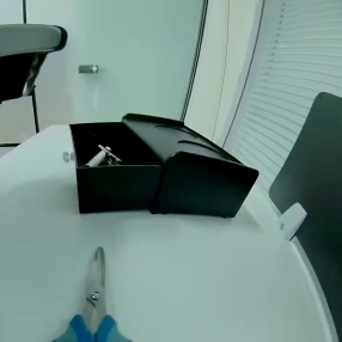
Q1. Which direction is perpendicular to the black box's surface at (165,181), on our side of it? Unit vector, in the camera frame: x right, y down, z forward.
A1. x=0.37, y=0.41, z=-0.84

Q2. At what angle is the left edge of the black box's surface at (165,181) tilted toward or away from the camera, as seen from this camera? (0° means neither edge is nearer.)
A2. 23° toward

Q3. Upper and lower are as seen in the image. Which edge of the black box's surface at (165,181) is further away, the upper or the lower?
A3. Lower

